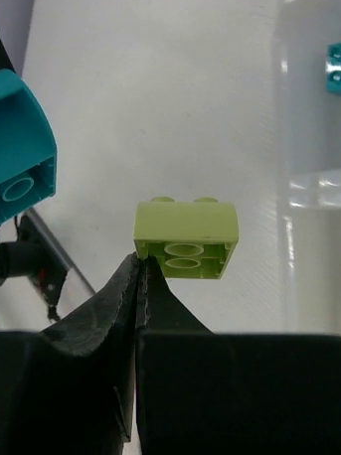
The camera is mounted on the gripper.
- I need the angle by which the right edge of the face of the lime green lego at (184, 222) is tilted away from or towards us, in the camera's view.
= 1° towards
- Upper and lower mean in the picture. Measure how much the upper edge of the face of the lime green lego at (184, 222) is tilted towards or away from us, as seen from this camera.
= 28° away
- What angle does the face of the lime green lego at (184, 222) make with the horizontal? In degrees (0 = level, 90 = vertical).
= 53°
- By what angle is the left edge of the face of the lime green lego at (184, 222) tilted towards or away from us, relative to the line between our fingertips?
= 4° away
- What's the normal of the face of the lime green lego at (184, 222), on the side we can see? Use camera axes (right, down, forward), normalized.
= x=-0.05, y=-0.46, z=-0.89
